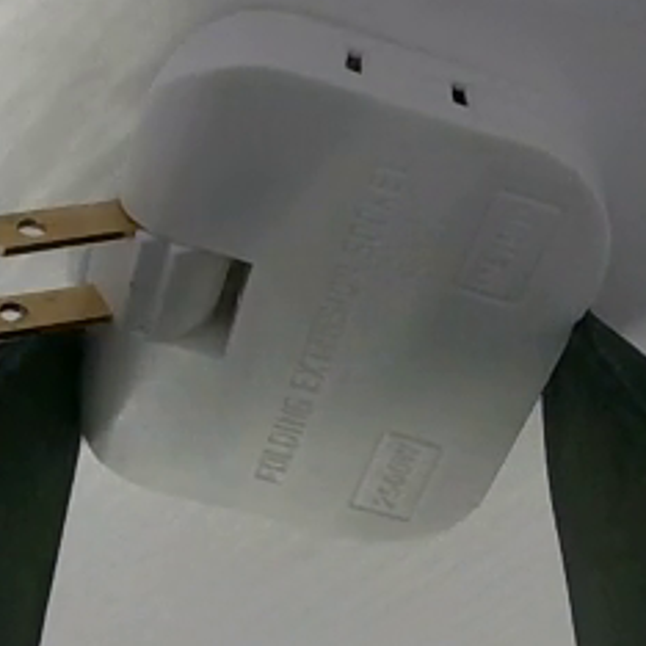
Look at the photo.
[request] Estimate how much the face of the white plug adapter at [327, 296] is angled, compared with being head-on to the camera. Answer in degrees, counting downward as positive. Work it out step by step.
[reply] Normal (right, down, forward): [0.00, 0.56, -0.83]
Result: 32
